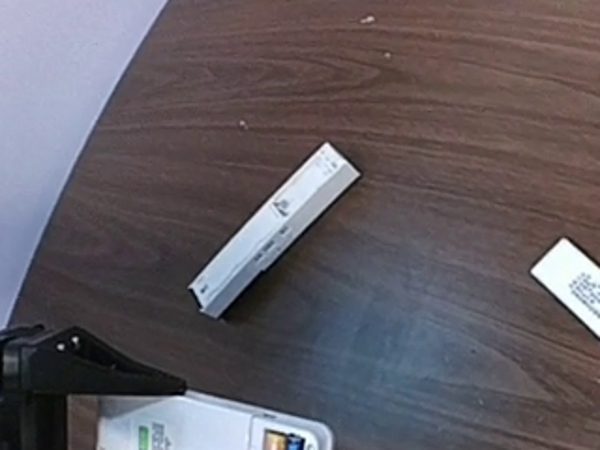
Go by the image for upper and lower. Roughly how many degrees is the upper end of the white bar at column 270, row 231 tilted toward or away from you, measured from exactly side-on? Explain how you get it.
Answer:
Ends: upper column 344, row 159; lower column 198, row 307
Axis, lower to upper (right, down, forward): [0.71, -0.70, -0.08]
Result: Toward by 7 degrees
